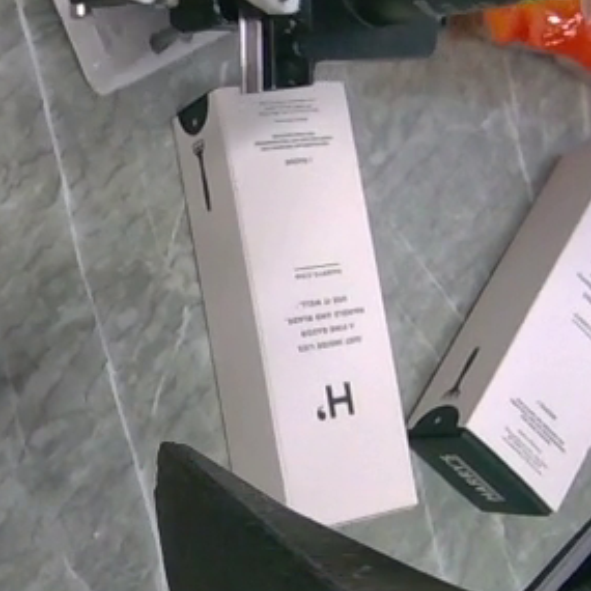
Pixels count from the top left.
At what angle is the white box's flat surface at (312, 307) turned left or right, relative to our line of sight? 36° right
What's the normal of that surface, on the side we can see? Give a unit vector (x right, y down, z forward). [0.57, -0.14, -0.81]
